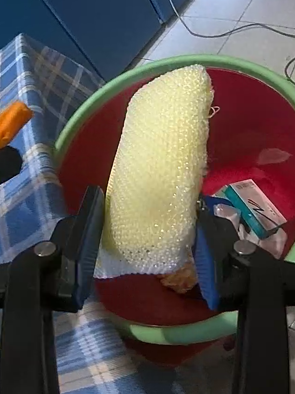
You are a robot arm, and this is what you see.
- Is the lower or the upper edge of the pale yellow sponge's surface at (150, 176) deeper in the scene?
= Upper
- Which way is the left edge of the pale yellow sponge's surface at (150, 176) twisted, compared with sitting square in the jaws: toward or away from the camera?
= Away
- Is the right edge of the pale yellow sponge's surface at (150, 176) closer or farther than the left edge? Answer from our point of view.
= Closer
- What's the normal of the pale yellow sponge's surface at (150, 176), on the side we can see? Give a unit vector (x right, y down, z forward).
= x=-0.48, y=-0.20, z=-0.86
